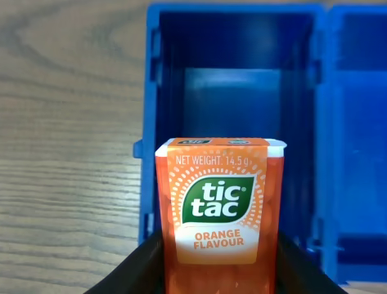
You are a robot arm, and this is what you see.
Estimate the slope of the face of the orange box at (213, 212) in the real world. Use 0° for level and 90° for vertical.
12 degrees
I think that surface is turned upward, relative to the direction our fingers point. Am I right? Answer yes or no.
yes
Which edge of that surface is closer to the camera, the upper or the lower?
upper
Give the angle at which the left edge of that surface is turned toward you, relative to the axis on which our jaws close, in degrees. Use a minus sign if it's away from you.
5
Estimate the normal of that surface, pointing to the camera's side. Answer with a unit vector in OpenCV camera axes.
(-0.06, 0.11, -0.99)
